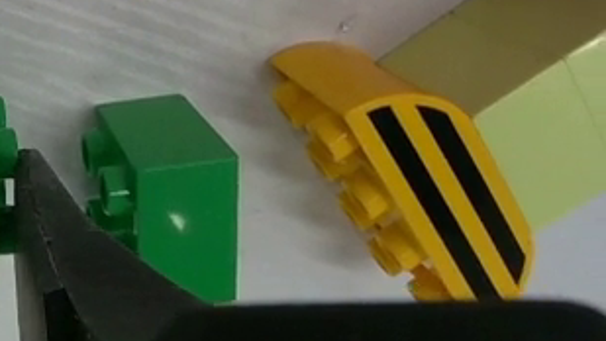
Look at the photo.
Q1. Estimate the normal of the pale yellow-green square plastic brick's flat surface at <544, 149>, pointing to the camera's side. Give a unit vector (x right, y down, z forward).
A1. [0.43, 0.44, -0.79]

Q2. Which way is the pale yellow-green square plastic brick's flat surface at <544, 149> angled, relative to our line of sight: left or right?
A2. Right.

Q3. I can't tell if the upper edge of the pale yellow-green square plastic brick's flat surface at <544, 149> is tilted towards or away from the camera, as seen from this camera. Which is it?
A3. Towards.

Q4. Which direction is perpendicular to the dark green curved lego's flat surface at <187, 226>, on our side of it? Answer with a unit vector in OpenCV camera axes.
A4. [0.44, 0.41, -0.80]

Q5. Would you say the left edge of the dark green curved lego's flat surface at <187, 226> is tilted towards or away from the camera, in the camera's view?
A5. Towards.

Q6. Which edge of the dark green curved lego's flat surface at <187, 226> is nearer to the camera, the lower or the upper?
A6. Upper.

